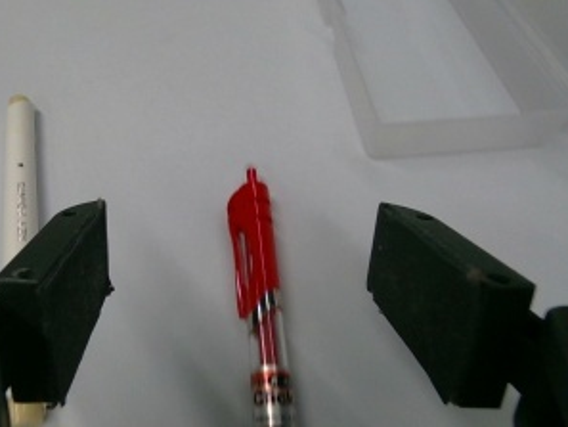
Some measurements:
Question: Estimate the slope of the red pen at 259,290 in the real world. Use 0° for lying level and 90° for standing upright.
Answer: 0°

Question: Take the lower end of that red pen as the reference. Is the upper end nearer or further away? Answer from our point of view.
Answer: Further away

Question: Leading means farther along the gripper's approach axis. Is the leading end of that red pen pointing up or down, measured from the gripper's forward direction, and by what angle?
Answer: 37° up

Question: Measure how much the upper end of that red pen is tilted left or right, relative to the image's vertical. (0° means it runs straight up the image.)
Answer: 7° left

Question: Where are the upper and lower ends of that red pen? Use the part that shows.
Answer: 244,170 and 275,426

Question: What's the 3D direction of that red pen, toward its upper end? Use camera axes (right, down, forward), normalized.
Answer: [-0.14, -0.84, 0.52]

